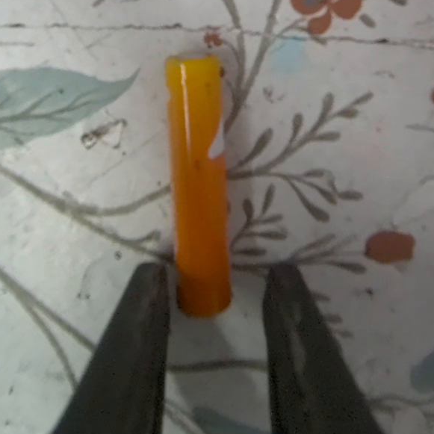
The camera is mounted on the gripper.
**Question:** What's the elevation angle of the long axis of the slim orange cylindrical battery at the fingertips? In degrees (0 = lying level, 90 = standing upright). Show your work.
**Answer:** Ends: upper 194,56; lower 205,317
Axis, lower to upper (right, down, forward): [-0.04, -0.90, -0.43]
Up: [-0.01, 0.37, -0.93]
Result: 4 deg

